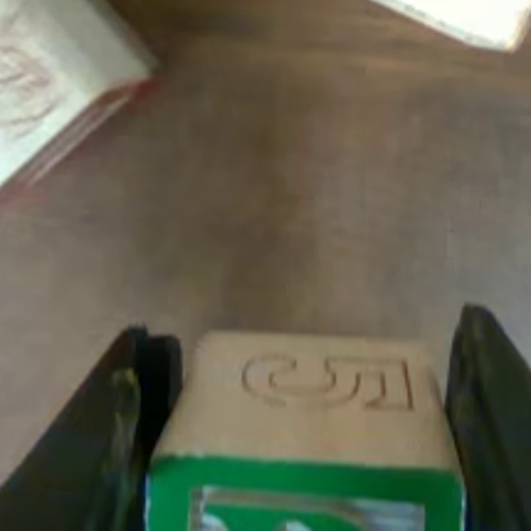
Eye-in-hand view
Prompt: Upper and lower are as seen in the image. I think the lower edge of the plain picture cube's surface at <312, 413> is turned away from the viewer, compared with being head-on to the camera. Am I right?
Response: no

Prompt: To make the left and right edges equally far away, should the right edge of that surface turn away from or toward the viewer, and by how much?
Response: 0 degrees

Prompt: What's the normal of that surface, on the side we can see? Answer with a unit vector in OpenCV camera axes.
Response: (-0.02, -0.93, -0.36)

